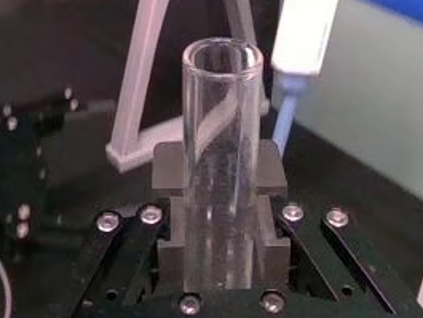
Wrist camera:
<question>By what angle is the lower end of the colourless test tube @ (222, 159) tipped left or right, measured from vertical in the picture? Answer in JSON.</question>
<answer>{"direction": "left", "degrees": 3}</answer>
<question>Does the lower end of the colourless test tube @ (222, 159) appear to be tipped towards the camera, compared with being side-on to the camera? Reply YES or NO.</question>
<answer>NO</answer>
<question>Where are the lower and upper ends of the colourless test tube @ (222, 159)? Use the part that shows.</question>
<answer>(214, 293) and (229, 39)</answer>
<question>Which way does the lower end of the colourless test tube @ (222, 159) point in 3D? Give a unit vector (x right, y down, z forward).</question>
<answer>[-0.06, 0.89, 0.46]</answer>
